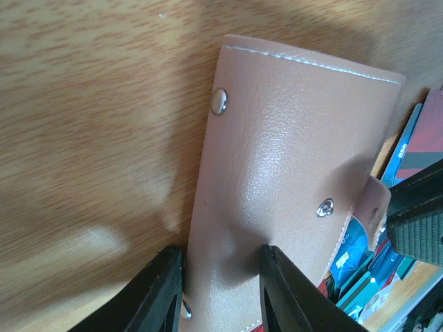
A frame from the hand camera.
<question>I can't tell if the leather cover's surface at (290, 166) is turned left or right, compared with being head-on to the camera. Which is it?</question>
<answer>Right</answer>
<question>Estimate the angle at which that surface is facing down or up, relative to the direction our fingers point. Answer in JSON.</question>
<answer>{"direction": "down", "degrees": 2}</answer>
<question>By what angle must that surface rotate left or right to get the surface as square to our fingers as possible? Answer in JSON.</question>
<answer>{"turn": "left", "degrees": 31}</answer>
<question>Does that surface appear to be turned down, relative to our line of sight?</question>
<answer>Yes</answer>
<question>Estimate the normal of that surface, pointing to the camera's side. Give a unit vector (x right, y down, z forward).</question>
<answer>x=0.50, y=0.41, z=-0.76</answer>
